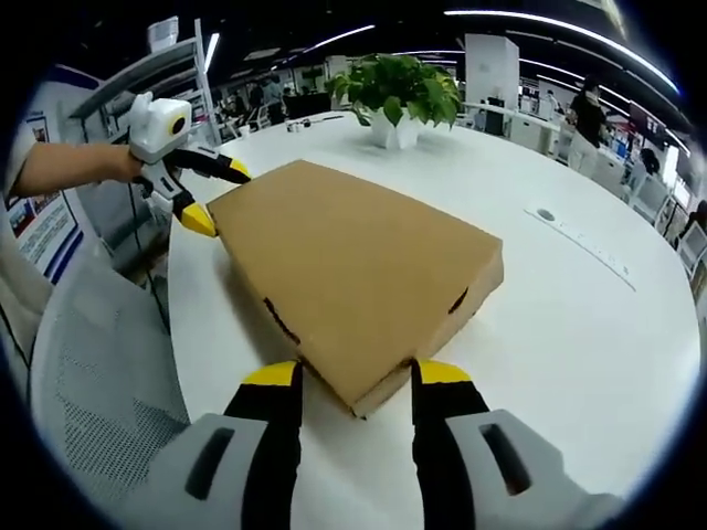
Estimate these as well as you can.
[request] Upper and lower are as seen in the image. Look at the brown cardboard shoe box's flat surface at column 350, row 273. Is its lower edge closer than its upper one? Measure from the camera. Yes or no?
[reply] Yes.
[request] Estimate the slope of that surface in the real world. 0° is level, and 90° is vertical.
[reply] 3°.
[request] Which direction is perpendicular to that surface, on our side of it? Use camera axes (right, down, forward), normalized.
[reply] (-0.15, -0.70, -0.70)
